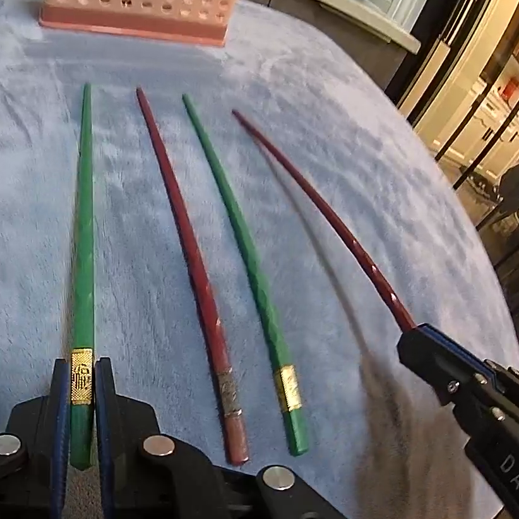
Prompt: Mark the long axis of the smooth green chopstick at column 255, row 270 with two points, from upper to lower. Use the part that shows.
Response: column 183, row 94 and column 300, row 454

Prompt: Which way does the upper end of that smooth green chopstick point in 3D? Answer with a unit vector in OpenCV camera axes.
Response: x=-0.30, y=-0.84, z=0.46

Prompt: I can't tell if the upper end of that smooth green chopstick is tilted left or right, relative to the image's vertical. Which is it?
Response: left

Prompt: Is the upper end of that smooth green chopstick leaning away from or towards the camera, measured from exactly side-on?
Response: away from the camera

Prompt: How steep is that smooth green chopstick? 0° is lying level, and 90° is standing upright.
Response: 0 degrees

